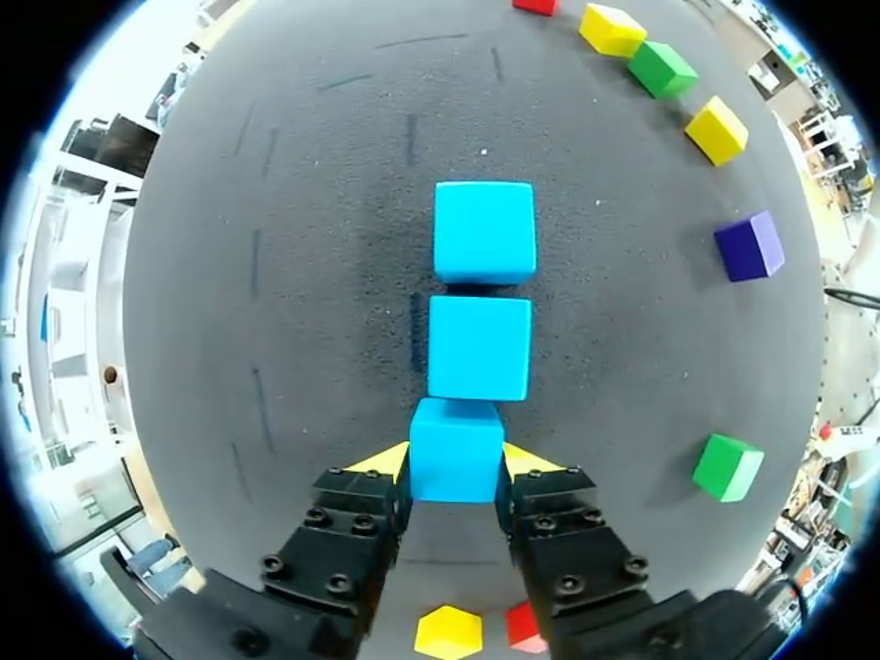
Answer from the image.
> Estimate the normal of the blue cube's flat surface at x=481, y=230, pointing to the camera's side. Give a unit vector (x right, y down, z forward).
(-0.11, 0.01, -0.99)
